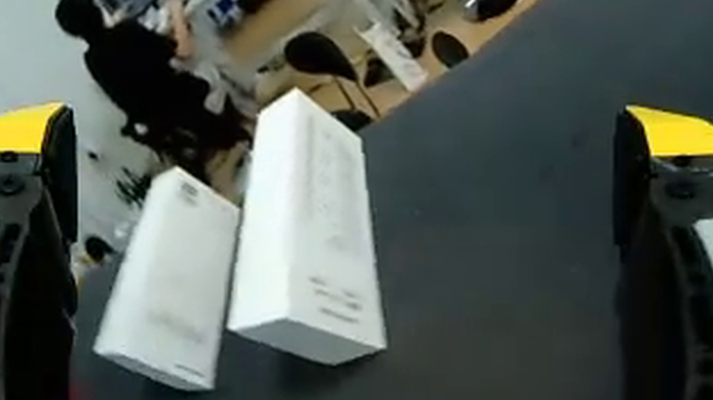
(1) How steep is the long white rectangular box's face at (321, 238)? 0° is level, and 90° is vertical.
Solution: 88°
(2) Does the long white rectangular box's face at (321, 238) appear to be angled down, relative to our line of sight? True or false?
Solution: false
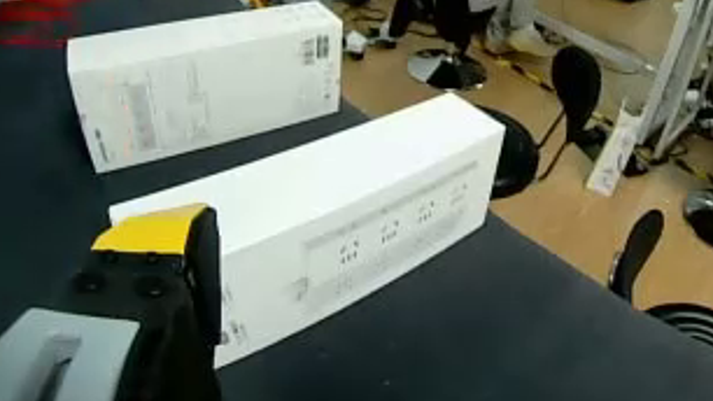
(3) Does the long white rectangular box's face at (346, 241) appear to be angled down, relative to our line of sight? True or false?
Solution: true
